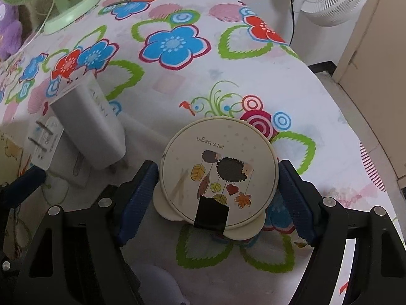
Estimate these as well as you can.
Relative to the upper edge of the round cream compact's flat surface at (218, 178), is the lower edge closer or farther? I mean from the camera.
closer
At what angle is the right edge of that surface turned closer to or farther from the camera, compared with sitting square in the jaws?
closer to the camera by 2 deg
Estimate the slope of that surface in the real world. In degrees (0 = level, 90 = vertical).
1 deg
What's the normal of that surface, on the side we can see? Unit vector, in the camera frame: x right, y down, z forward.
x=-0.09, y=-0.35, z=-0.93
